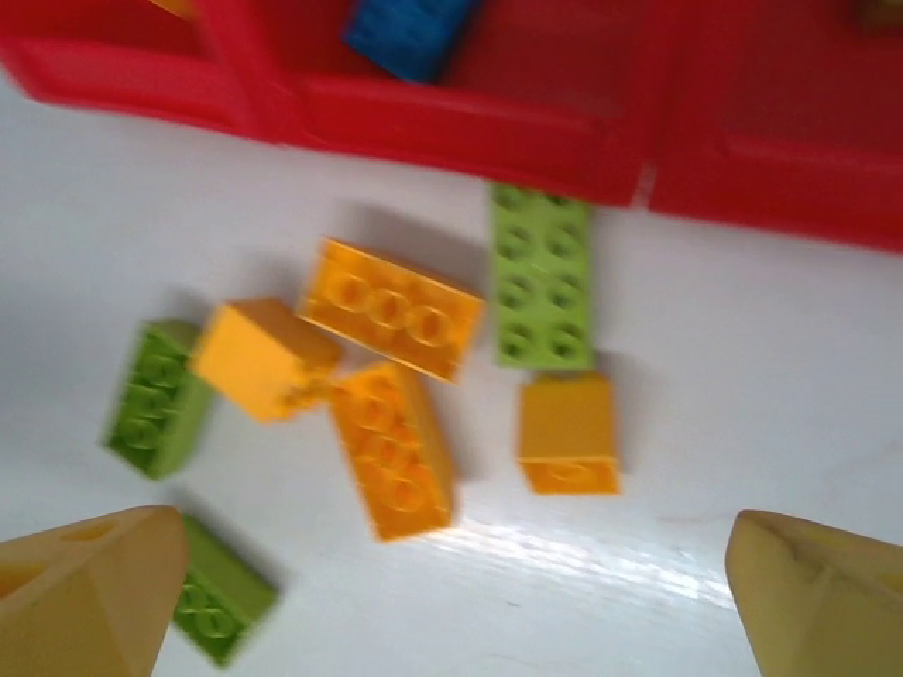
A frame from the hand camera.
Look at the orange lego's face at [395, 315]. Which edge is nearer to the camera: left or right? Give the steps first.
Normal (right, down, forward): [-0.33, 0.11, -0.94]
Result: Right.

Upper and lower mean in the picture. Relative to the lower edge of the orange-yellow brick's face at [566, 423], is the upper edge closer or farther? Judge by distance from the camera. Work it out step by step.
Normal (right, down, forward): [-0.31, -0.60, -0.74]
Result: Farther.

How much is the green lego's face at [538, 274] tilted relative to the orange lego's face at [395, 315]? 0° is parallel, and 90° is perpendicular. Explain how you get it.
Normal (right, down, forward): [-0.27, 0.12, -0.95]
Other normal: [-0.33, 0.11, -0.94]
Result: 4°.

